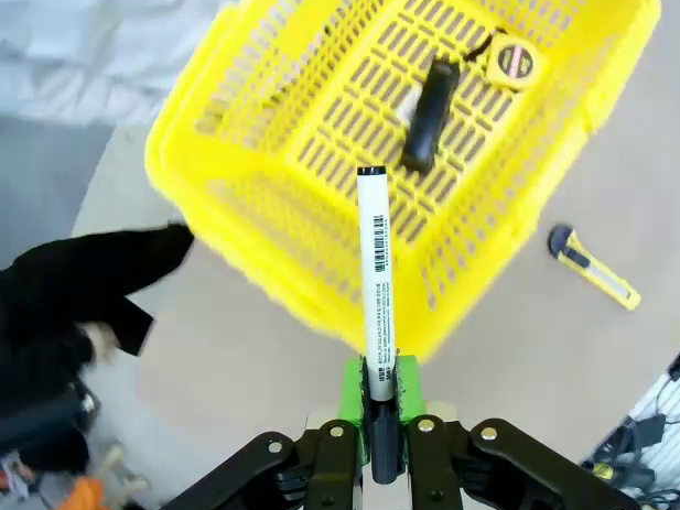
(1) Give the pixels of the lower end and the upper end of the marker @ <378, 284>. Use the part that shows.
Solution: <382, 401> and <372, 166>
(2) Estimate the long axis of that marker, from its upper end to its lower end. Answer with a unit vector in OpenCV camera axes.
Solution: [0.07, 0.97, 0.23]
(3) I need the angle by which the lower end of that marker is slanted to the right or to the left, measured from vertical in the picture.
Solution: Right by 2 degrees
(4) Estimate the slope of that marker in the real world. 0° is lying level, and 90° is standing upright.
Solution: 4 degrees
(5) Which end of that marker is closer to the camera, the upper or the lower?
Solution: Upper
